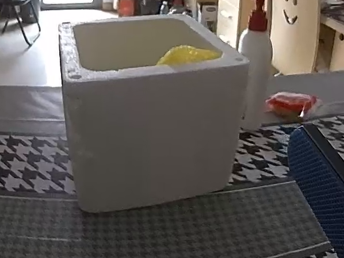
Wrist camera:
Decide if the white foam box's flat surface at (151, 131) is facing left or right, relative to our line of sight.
Right
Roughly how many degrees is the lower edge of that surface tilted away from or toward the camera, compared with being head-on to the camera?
35° away
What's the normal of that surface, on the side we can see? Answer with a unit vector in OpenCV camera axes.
[0.33, 0.54, -0.78]
